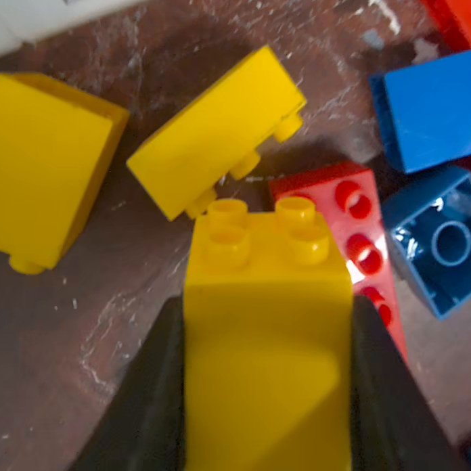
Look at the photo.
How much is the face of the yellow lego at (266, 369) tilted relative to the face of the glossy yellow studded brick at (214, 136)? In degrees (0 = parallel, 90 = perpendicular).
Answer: 9°
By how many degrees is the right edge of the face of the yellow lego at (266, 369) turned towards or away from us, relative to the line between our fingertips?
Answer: away by 2°
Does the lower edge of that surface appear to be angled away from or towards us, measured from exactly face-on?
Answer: away
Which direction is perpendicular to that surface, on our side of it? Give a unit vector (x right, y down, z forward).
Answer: [-0.03, 0.23, -0.97]
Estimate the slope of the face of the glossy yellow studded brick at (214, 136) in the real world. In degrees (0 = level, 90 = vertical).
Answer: 2°
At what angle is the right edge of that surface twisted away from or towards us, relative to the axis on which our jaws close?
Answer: away by 9°
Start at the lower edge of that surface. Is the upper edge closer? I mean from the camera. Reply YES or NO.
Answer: YES
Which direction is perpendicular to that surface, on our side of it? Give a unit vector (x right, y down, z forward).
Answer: [0.09, 0.33, -0.94]
